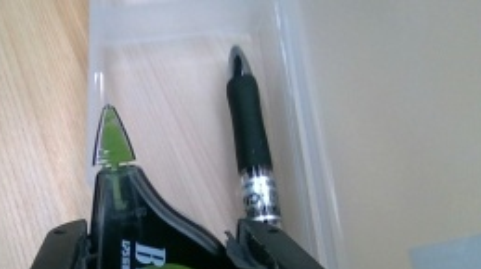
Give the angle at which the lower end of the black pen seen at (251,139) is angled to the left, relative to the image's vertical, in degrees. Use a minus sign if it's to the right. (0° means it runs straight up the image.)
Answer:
-9
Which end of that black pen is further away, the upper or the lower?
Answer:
the upper end
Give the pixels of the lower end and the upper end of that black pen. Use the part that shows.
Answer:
(265,227) and (235,47)
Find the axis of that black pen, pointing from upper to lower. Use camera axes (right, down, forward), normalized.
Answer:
x=0.16, y=0.88, z=-0.45
